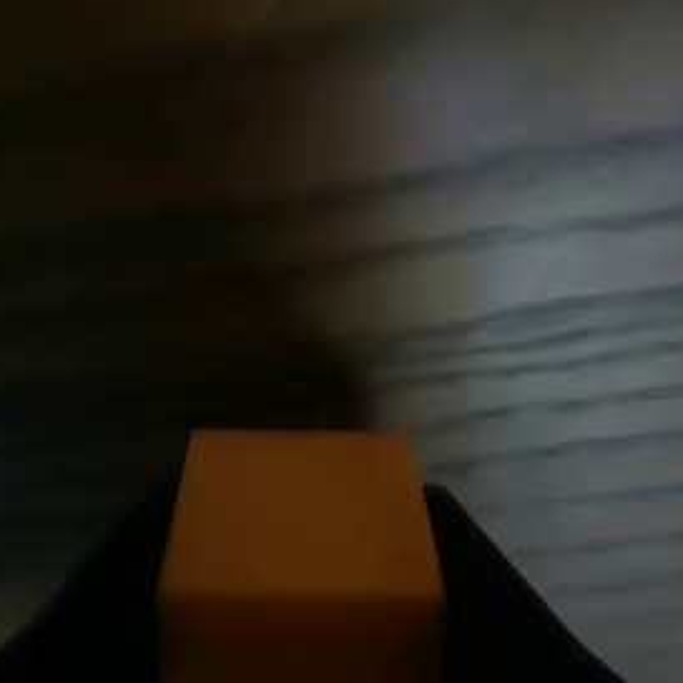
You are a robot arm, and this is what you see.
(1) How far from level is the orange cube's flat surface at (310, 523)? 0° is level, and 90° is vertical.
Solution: 82 deg
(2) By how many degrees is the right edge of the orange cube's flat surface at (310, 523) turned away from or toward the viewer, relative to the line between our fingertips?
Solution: 1 deg toward the viewer
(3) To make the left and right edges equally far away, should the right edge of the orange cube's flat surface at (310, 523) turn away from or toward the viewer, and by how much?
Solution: turn it 1 deg toward the viewer
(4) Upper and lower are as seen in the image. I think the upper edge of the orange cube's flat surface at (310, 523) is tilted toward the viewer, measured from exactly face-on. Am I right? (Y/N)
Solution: N
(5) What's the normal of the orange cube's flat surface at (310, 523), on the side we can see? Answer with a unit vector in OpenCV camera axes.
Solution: (0.03, -0.84, -0.54)
